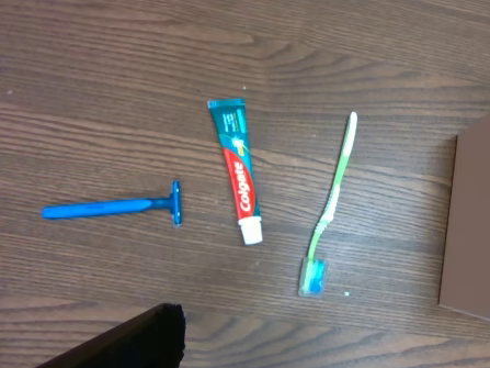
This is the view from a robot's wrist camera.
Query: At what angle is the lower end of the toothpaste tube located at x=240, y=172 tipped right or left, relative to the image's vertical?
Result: 10° right.
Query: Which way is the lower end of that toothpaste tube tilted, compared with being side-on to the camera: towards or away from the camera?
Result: Towards.
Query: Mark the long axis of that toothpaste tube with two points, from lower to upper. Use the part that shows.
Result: x=253, y=244 and x=227, y=98
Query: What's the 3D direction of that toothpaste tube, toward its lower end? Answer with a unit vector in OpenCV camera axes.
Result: [0.16, 0.94, -0.31]
